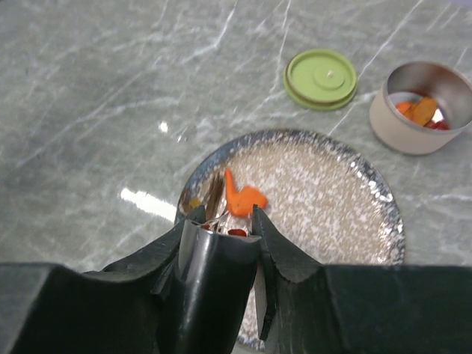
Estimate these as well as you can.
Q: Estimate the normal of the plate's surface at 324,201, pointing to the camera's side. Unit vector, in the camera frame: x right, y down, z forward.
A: [-0.06, -0.40, -0.92]
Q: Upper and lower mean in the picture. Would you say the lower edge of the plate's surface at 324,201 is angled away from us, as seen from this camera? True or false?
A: False.
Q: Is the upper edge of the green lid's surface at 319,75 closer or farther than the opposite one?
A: Farther.
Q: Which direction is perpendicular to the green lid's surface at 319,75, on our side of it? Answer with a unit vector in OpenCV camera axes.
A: [-0.08, -0.44, -0.89]
